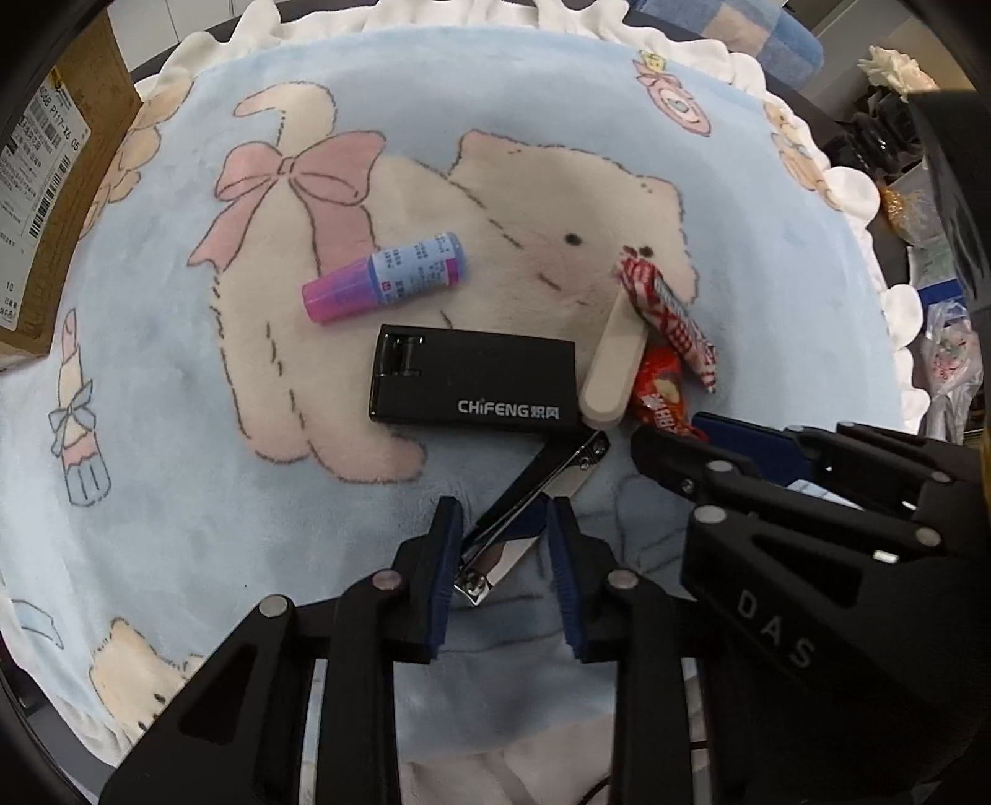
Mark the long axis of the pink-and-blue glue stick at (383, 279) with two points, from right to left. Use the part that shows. (464, 254) and (304, 309)
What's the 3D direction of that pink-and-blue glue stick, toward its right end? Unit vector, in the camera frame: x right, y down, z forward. (0.95, -0.31, 0.10)
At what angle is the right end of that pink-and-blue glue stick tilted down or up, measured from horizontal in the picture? up by 19°
